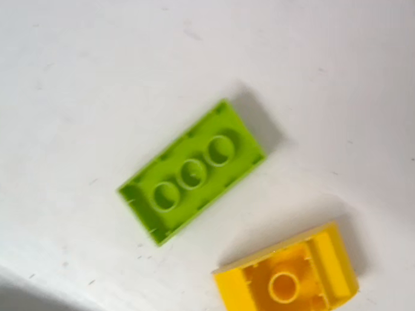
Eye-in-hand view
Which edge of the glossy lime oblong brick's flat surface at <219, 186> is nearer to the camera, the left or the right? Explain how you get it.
Normal (right, down, forward): [-0.21, -0.02, -0.98]
Result: Right
